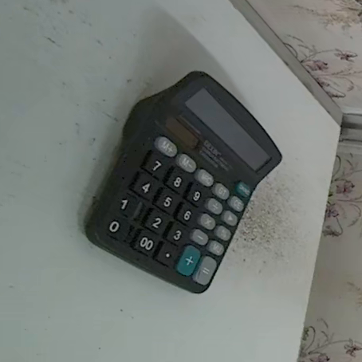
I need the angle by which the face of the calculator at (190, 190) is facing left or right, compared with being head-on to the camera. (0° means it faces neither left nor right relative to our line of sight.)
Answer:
right by 50 deg
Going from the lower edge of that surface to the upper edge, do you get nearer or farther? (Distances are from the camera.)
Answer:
nearer
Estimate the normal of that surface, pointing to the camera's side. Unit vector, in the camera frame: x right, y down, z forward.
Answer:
(0.74, 0.15, -0.65)
